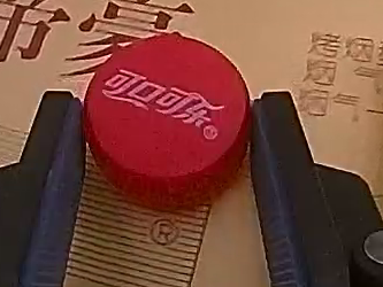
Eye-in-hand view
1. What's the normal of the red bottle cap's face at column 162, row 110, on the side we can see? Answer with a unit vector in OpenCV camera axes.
x=0.00, y=-0.33, z=-0.95
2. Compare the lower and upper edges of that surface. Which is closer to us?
Lower
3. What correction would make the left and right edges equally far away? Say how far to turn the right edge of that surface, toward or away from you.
Turn it away from me by 2 deg
